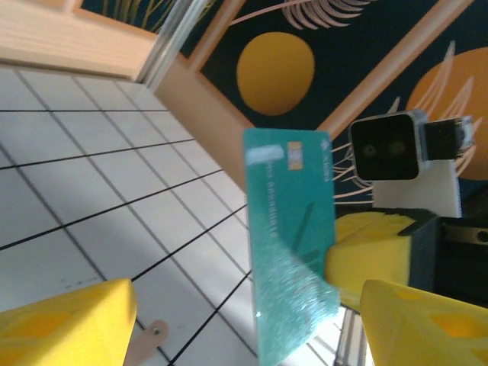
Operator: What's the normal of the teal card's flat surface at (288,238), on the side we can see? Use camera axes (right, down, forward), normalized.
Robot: (0.66, 0.01, -0.75)
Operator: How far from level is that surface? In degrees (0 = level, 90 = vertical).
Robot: 43°.
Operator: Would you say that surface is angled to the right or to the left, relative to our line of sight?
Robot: To the right.
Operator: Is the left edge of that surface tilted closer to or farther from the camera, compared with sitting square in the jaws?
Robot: Closer to the camera.
